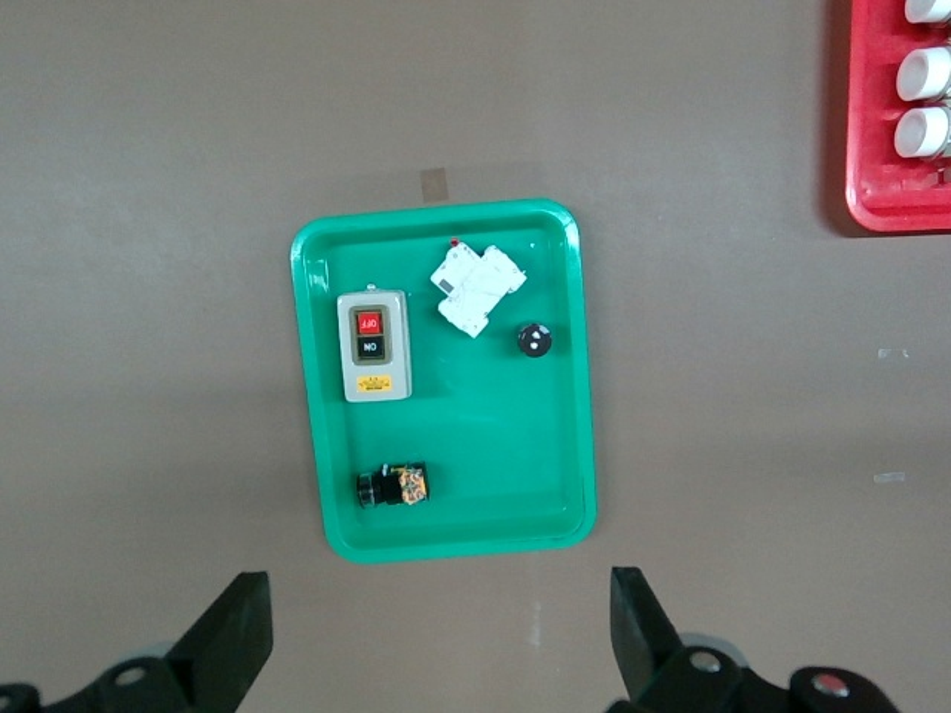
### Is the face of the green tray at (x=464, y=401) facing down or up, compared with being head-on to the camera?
down

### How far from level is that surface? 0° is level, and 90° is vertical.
0 deg

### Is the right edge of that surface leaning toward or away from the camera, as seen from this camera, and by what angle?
2 deg toward the camera

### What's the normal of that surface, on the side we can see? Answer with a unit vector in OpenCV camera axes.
[-0.01, 0.13, -0.99]

